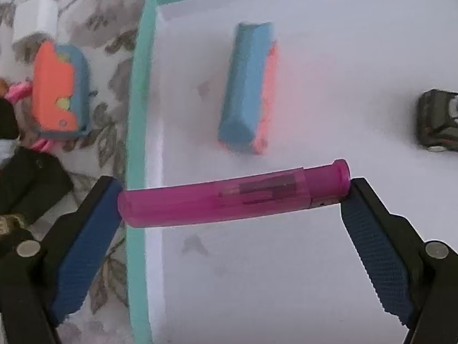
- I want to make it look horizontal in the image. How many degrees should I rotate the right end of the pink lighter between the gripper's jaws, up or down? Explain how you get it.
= Ends: right (351, 179); left (119, 211)
Result: turn it down by 8 deg
